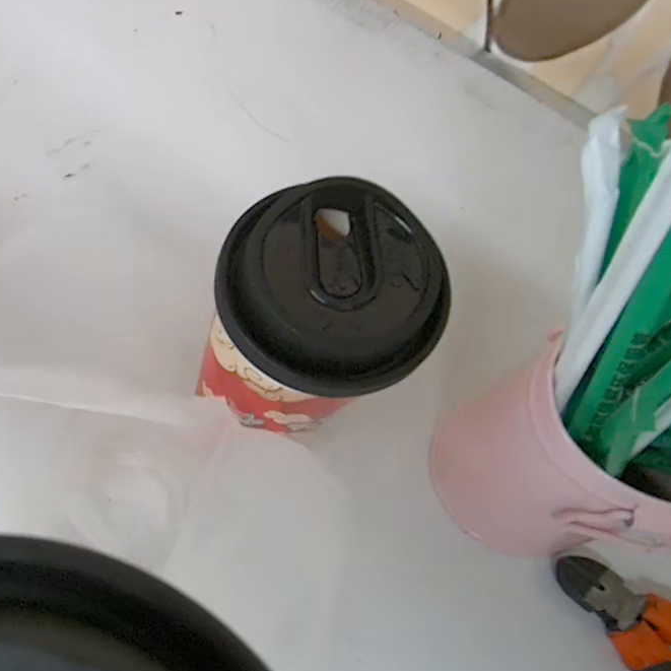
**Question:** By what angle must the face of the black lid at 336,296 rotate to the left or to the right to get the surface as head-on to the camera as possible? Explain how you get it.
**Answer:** Normal (right, down, forward): x=0.35, y=-0.46, z=-0.82
Result: turn it left by 23°

